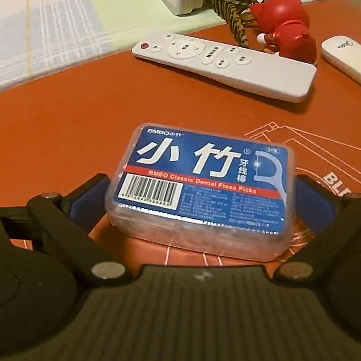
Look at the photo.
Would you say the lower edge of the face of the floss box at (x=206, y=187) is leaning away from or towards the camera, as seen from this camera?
towards
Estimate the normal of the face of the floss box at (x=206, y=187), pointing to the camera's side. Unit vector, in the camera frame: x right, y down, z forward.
x=-0.04, y=-0.54, z=-0.84
